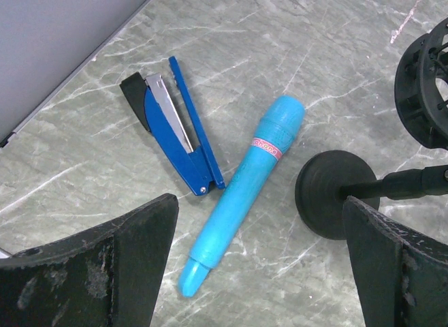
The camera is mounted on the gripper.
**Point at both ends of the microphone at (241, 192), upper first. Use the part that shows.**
(295, 99) and (182, 294)

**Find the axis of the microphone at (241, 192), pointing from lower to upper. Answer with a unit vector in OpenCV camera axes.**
x=0.51, y=-0.85, z=0.12

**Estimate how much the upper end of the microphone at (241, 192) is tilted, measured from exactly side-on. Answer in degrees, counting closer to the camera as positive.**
-4

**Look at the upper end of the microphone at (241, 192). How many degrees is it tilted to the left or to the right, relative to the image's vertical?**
30° to the right

